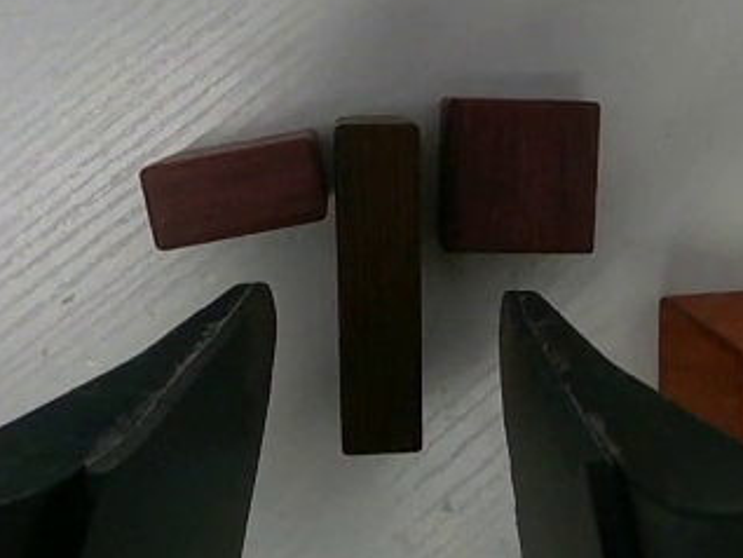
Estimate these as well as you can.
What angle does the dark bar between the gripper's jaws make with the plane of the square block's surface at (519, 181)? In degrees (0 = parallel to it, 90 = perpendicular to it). 1 degree
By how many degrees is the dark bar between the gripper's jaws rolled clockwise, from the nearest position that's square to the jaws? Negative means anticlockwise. -1
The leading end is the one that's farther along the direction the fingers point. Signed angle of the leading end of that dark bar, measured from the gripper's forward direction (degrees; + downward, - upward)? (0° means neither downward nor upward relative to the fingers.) -47
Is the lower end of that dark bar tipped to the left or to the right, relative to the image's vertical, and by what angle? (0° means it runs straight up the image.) 1 degree right
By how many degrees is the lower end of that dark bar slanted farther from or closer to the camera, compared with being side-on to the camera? 13 degrees farther
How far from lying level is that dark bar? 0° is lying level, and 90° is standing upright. 1 degree
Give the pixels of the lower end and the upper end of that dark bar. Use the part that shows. (379, 454) and (375, 121)
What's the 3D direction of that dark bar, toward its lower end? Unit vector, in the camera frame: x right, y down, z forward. (0.01, 0.98, 0.21)
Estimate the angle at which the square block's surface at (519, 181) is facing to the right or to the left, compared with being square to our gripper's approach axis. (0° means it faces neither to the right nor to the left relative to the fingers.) 10 degrees right
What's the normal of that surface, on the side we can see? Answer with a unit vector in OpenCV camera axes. (0.07, 0.20, -0.98)
